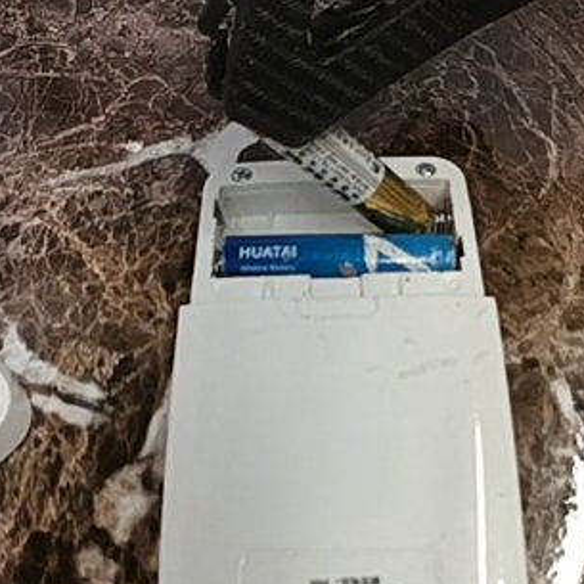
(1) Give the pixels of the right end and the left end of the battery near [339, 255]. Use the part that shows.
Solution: [456, 257] and [222, 257]
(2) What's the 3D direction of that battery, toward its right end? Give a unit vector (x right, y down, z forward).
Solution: [0.99, 0.00, -0.13]
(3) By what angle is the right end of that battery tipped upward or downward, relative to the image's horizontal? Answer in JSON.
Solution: {"direction": "none", "degrees": 0}
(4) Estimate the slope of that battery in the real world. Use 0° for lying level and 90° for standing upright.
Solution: 1 degree
